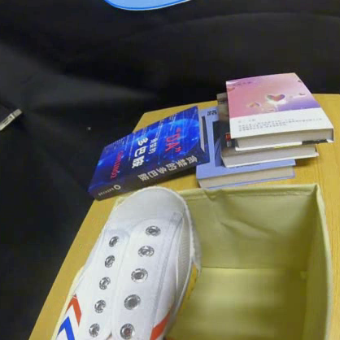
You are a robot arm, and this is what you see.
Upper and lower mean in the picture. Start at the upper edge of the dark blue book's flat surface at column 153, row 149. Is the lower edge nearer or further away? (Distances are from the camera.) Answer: nearer
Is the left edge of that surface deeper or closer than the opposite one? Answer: deeper
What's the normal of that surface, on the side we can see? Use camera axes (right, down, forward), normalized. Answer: (-0.54, -0.63, -0.57)
